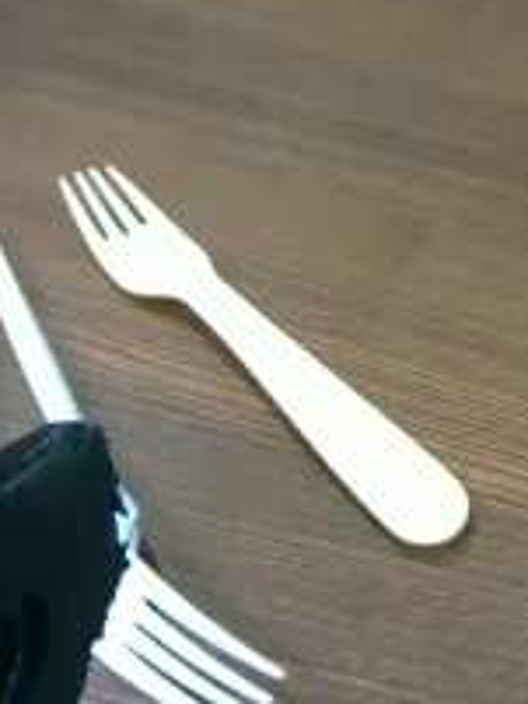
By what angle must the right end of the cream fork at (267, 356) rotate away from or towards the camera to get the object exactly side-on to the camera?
turn it 34° away from the camera
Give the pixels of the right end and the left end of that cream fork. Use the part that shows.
(460, 534) and (68, 171)
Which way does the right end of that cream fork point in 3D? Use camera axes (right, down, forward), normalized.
(0.61, 0.58, -0.54)
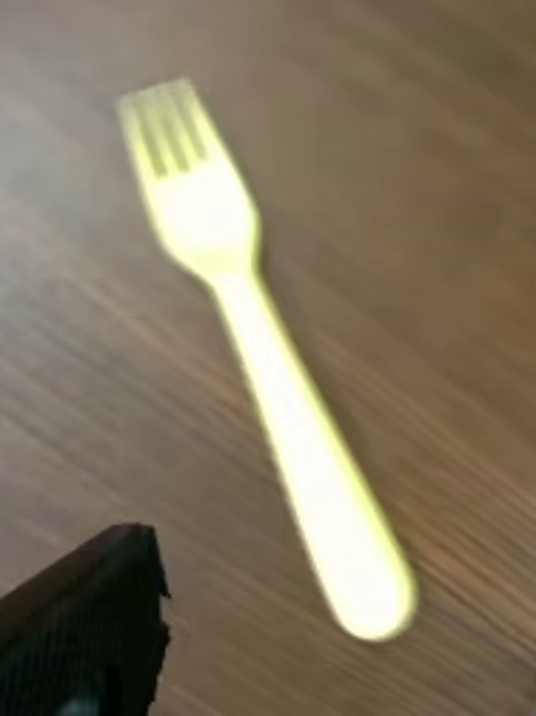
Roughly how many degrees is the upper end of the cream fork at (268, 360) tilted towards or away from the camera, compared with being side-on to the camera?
7° away from the camera
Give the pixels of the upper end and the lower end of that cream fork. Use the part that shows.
(149, 87) and (390, 636)
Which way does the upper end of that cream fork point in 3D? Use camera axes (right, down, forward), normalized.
(-0.40, -0.91, 0.11)
